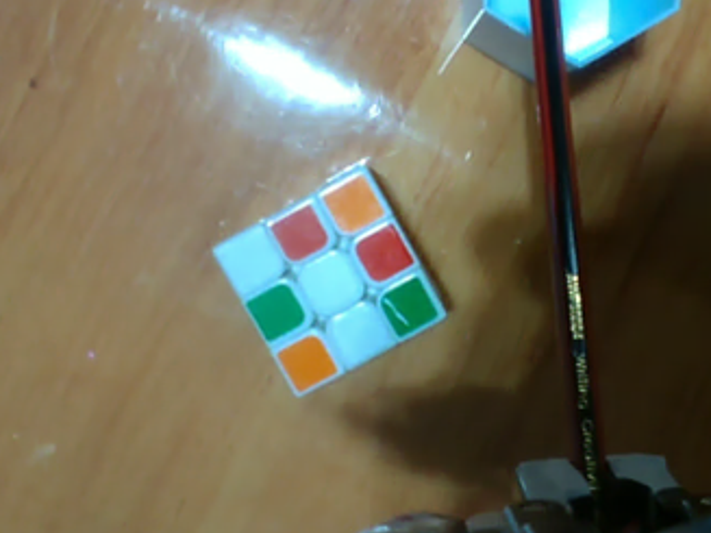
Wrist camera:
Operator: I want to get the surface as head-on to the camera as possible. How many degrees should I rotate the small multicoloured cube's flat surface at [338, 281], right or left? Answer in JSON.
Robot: {"turn": "right", "degrees": 2}
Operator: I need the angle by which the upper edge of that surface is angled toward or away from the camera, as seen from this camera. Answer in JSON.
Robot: {"direction": "toward", "degrees": 7}
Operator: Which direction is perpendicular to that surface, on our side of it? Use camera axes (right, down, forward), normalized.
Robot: x=-0.02, y=0.11, z=-0.99
